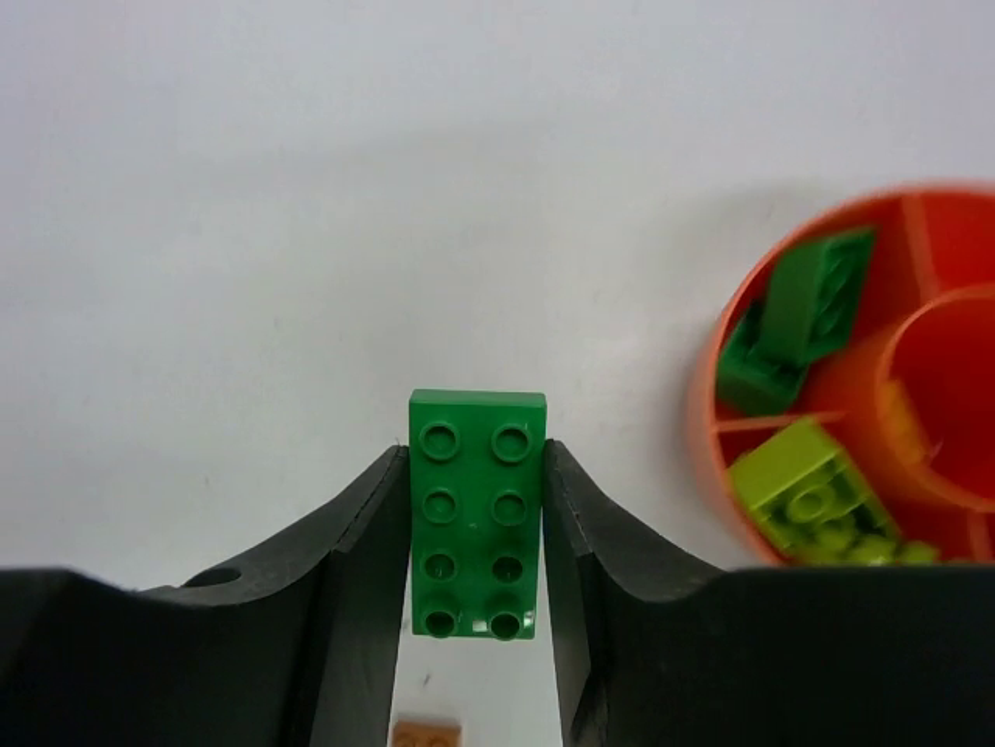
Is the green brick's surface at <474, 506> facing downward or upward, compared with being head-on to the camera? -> downward
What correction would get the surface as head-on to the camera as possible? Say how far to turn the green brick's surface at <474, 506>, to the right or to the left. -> turn it to the right by 2°
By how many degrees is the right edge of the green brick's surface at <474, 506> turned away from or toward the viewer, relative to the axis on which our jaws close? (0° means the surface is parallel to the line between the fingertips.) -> 0°
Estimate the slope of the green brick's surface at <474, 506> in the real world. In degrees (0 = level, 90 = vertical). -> 23°
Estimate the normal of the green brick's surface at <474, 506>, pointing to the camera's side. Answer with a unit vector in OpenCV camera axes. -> [0.00, 0.19, -0.98]
